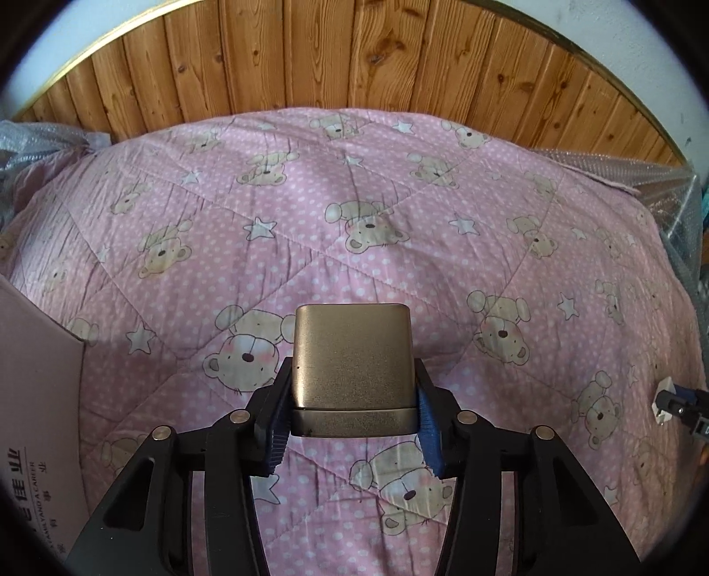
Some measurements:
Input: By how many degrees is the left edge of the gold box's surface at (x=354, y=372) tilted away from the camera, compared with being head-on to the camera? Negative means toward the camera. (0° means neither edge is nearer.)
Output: 0
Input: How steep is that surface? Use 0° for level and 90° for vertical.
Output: 7 degrees
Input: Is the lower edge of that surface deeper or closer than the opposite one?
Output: closer
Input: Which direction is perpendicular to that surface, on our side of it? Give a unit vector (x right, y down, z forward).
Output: x=0.00, y=-0.44, z=-0.90
